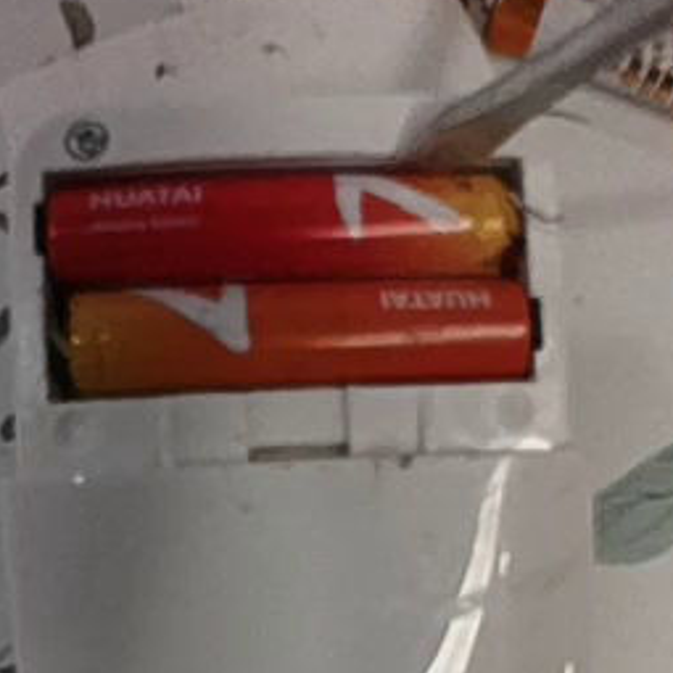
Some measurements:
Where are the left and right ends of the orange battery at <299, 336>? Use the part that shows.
<66, 349> and <532, 330>
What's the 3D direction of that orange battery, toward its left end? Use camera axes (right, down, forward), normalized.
x=-0.99, y=0.04, z=-0.10
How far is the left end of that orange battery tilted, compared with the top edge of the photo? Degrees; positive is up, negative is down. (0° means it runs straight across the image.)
-2
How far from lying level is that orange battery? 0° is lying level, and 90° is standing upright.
5°
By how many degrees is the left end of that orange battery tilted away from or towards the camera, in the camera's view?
4° towards
